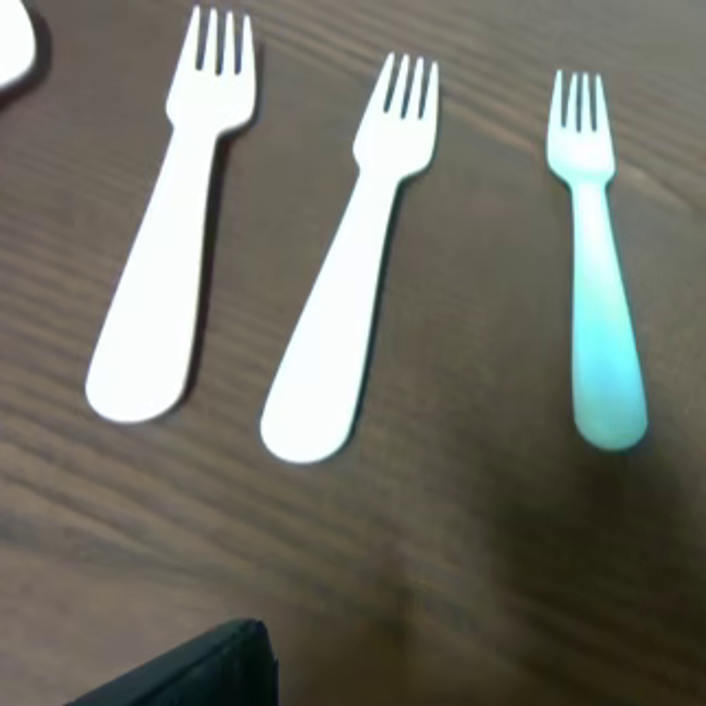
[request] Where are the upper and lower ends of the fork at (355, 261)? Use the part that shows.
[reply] (418, 54) and (294, 462)
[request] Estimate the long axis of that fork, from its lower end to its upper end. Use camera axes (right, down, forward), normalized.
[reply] x=0.22, y=-0.82, z=0.53
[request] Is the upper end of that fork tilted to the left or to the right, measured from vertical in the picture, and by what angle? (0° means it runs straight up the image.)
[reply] 17 deg to the right
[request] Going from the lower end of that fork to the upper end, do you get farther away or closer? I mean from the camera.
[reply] Farther away
